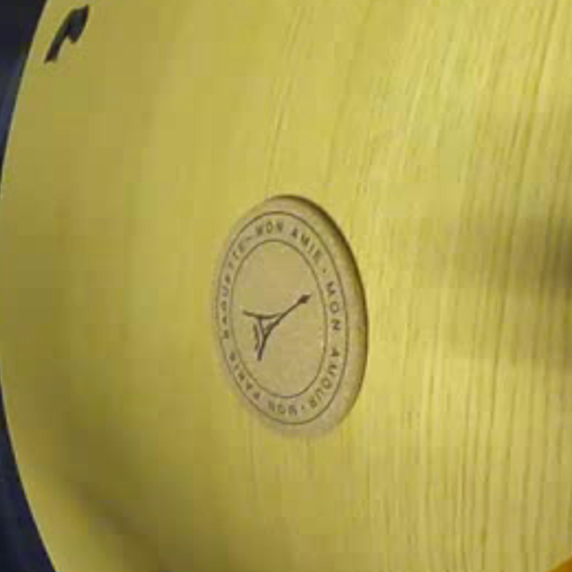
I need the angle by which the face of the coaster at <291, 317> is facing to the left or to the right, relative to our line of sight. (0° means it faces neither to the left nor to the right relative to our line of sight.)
51 deg left

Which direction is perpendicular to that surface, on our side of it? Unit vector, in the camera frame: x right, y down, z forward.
[-0.78, 0.00, -0.62]

